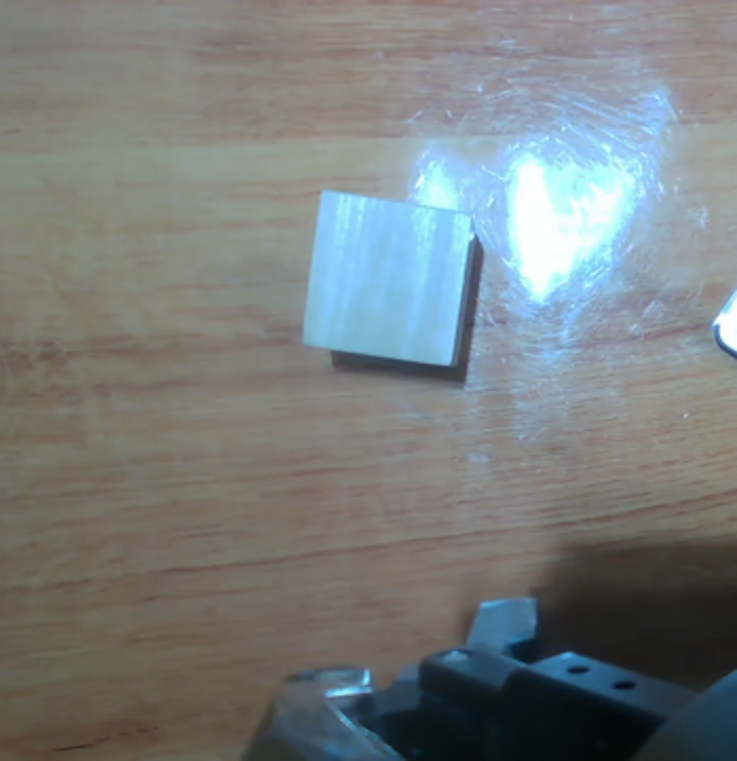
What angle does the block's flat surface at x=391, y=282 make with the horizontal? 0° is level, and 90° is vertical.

1 degree

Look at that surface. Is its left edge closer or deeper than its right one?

deeper

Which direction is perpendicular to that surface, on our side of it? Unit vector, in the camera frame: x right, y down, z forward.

(-0.18, 0.02, -0.98)

